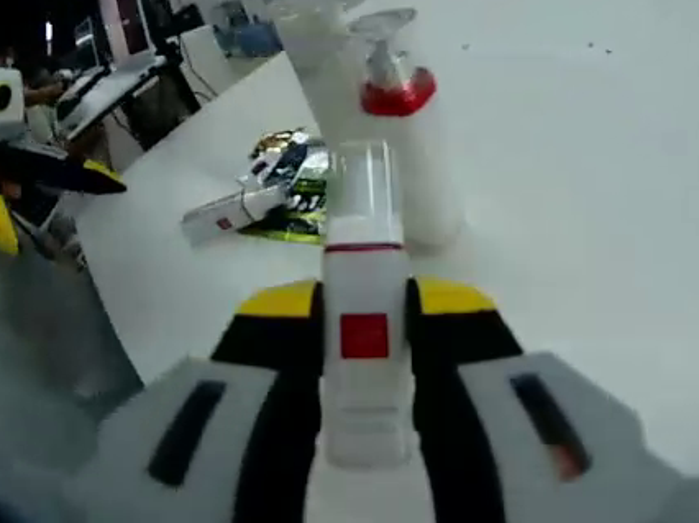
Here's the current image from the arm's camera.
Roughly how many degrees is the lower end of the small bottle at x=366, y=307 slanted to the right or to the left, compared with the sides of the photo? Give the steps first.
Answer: Ends: lower x=369, y=468; upper x=364, y=141
Result: 1 degree right
